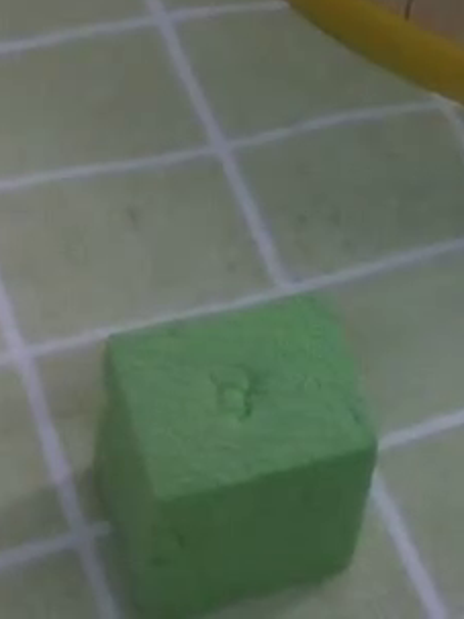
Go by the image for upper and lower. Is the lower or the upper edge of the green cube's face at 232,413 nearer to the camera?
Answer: lower
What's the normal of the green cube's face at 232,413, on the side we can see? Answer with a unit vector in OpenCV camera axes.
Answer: [0.08, -0.63, -0.77]
